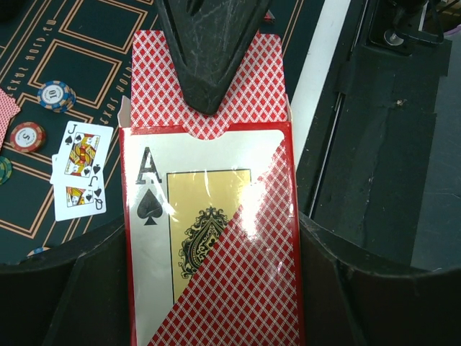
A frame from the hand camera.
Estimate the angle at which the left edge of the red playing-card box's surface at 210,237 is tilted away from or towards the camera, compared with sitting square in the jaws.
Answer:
5 degrees towards the camera
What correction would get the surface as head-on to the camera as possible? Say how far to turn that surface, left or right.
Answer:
turn it 1 degree left
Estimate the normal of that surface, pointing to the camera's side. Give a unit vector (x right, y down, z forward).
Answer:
(0.08, -0.09, -0.99)
